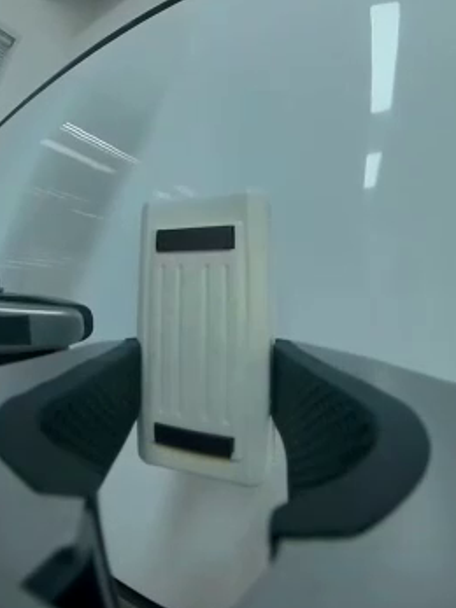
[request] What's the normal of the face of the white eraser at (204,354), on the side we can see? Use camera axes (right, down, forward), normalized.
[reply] (-0.14, 0.13, -0.98)
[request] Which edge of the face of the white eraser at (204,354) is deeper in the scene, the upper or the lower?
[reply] The lower edge
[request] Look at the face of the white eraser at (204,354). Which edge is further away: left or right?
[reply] The left edge
